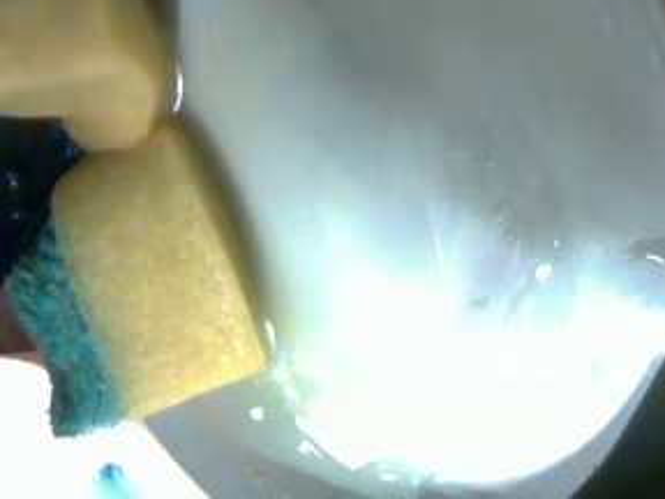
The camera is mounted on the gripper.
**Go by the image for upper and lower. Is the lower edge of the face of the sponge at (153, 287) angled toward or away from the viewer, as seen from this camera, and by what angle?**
Away from the viewer by 7 degrees.

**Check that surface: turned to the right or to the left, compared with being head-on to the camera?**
To the left.

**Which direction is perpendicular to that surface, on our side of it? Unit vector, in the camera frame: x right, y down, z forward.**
(-0.12, 0.08, -0.99)

